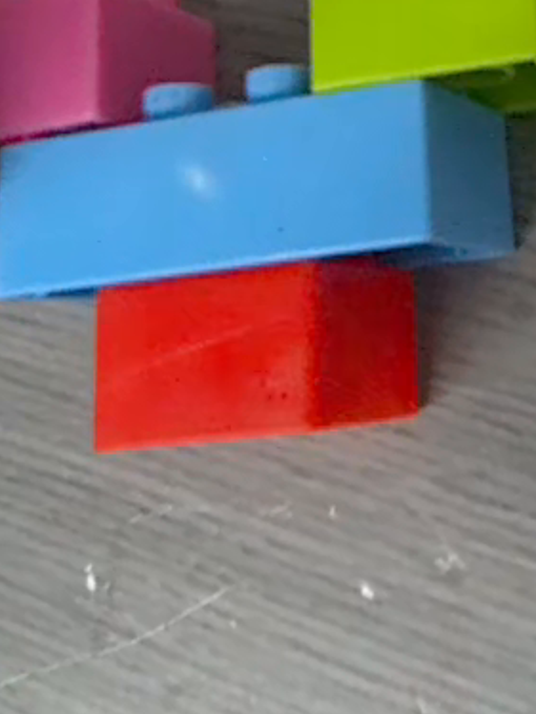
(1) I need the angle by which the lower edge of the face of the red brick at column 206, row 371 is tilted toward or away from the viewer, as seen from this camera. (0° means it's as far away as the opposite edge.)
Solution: away from the viewer by 4°
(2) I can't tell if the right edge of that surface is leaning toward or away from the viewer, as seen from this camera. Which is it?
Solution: toward the viewer
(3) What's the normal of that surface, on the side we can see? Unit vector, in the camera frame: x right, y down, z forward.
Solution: [-0.50, 0.05, -0.86]
